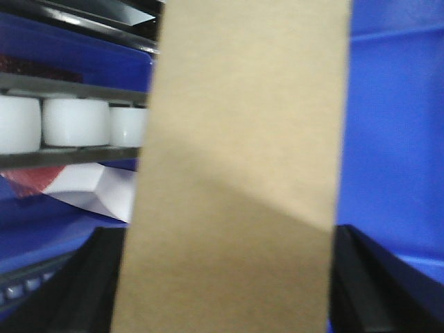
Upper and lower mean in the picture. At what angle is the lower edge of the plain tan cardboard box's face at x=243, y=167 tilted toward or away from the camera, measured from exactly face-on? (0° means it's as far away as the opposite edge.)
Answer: 4 degrees toward
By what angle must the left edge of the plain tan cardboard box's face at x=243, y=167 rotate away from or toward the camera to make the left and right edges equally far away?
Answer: Turn it 3 degrees toward the camera
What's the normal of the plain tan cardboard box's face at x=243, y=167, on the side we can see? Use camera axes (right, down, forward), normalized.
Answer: [-0.12, -0.08, -0.99]
